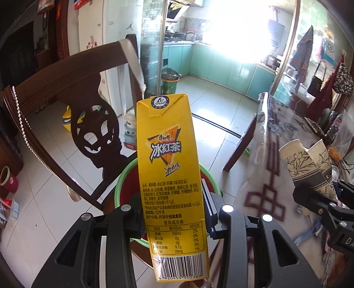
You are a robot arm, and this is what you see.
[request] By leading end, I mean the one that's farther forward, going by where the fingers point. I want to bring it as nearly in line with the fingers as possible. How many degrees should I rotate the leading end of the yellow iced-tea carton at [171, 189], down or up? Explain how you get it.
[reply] Ends: upper [164, 95]; lower [182, 281]
Axis, lower to upper (right, down, forward): x=-0.09, y=-0.96, z=0.26
Fingers: x=-0.01, y=-0.23, z=0.97
Result: Turn it down by 61 deg
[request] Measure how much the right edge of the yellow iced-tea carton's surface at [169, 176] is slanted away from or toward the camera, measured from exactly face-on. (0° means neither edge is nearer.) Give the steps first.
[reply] Normal (right, down, forward): x=-0.04, y=-0.25, z=-0.97
Result: Toward the camera by 6 deg
